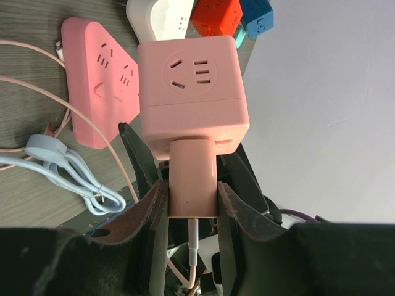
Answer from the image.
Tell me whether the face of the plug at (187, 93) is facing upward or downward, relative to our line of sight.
Upward
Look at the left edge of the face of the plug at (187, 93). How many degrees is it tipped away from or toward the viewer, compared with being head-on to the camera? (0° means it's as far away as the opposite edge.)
2 deg away from the viewer
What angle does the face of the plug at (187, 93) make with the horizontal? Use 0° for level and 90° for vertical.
79 deg
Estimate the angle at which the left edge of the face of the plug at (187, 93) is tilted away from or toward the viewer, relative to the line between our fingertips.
1 deg away from the viewer
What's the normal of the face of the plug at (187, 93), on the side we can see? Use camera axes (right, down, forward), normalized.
(0.00, -0.28, -0.96)
